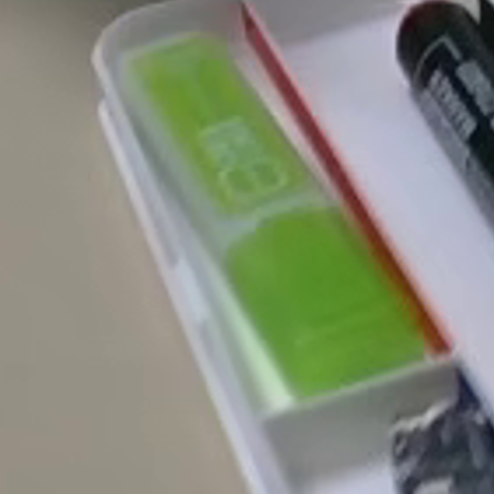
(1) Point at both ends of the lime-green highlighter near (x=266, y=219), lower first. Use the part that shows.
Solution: (x=372, y=389) and (x=153, y=38)
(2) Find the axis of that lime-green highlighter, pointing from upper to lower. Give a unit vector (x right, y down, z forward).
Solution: (0.34, 0.56, -0.76)
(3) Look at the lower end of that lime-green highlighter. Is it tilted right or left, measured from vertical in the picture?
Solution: right
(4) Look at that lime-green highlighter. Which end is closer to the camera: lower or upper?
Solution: the lower end
